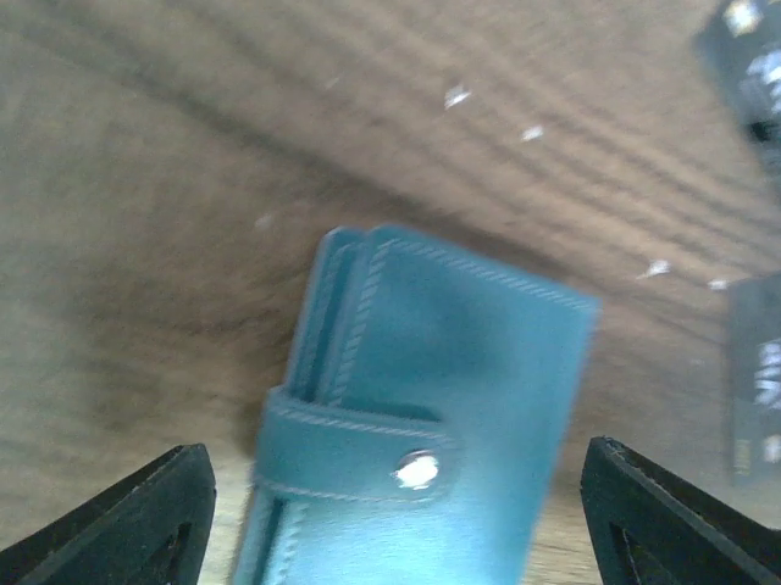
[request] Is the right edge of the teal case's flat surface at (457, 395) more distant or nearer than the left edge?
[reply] more distant
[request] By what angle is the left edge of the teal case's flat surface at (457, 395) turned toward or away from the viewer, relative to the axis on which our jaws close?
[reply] toward by 22°
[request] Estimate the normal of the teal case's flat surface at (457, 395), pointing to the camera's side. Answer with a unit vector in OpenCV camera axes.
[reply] x=0.36, y=0.07, z=-0.93
